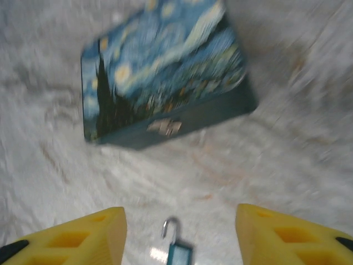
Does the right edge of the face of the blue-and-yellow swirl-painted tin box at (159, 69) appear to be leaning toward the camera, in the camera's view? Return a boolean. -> true
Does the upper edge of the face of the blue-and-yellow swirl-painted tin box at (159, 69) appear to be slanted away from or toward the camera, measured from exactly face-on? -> away
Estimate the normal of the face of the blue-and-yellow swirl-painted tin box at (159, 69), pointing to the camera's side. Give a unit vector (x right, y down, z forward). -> (-0.47, -0.19, -0.86)
